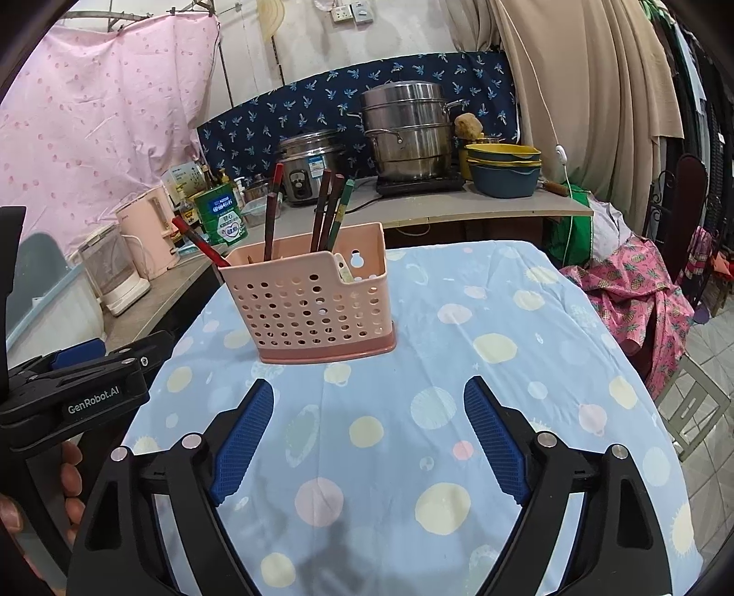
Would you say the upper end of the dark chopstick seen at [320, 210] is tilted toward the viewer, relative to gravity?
Yep
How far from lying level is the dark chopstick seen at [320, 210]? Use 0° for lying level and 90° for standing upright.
66 deg
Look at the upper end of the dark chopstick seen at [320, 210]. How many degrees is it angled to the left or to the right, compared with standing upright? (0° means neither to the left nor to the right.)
22 deg to the right
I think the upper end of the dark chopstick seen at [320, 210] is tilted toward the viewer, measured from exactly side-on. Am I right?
Yep
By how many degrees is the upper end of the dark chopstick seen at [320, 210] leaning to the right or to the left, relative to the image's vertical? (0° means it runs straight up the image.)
10 deg to the right
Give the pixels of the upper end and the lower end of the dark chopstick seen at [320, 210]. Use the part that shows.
[328, 169] and [313, 252]
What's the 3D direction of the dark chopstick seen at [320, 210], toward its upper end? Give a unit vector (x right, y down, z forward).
(0.23, -0.72, -0.65)
